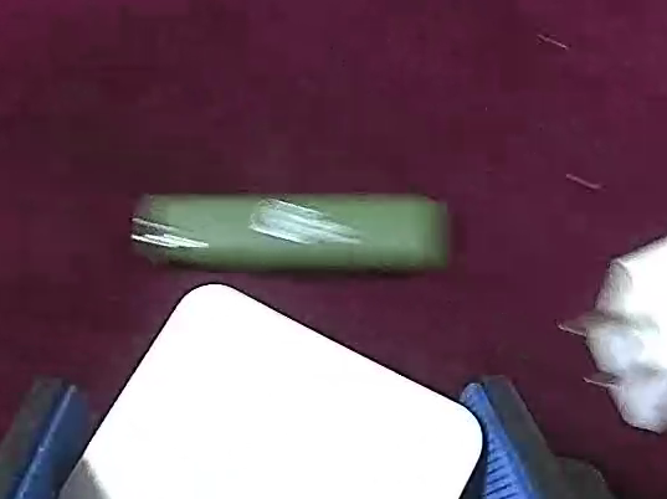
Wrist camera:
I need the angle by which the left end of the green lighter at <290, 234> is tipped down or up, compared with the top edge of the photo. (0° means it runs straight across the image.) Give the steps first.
Ends: left <131, 227>; right <448, 240>
Result: 2 deg up
